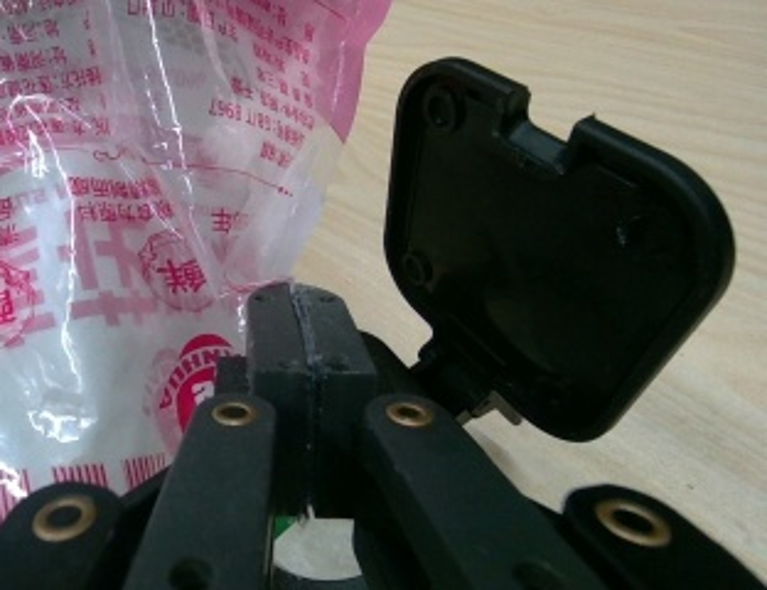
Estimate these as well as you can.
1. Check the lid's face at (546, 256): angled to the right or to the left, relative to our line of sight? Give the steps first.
Normal (right, down, forward): [-0.81, 0.41, -0.42]
Result: To the left
